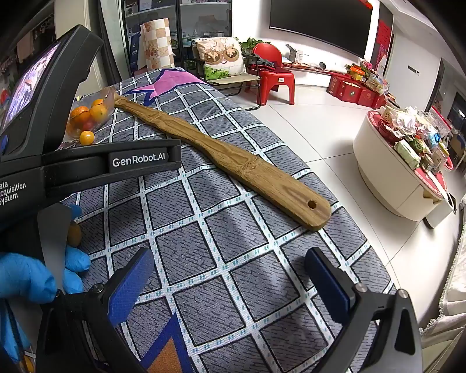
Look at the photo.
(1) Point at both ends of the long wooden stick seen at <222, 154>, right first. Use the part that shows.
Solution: <327, 221> and <113, 98>
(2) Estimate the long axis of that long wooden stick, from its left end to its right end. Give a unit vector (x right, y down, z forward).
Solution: x=0.76, y=0.52, z=-0.39
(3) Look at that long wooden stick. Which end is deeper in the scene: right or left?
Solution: left
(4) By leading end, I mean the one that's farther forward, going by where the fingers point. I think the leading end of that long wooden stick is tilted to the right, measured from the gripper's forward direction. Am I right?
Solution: no
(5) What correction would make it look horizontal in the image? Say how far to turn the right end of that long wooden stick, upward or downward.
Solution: turn it 30 degrees up
